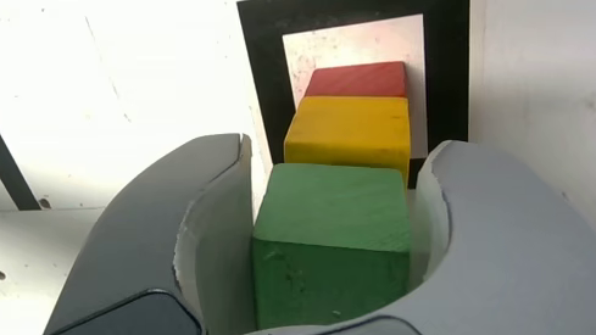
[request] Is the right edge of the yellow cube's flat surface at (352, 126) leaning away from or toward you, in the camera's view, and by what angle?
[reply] Toward by 1 degree.
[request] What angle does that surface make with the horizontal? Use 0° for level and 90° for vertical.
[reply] 88 degrees.
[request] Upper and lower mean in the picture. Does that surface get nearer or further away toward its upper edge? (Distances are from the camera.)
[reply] Further away.
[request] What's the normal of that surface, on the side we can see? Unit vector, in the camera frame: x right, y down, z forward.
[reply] (-0.06, -0.84, -0.54)
